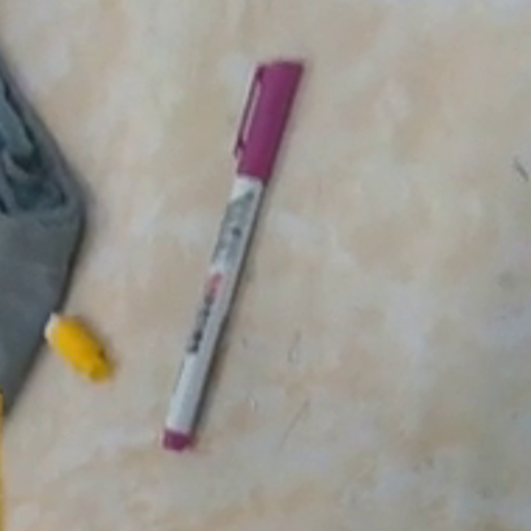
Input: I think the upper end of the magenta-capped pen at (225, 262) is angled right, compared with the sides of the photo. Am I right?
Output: Yes
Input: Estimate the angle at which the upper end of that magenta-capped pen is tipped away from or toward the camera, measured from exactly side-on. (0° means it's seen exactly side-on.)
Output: 2 degrees away from the camera
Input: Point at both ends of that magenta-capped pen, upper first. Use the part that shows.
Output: (283, 58) and (172, 450)
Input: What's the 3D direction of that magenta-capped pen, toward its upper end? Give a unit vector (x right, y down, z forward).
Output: x=0.26, y=-0.96, z=0.05
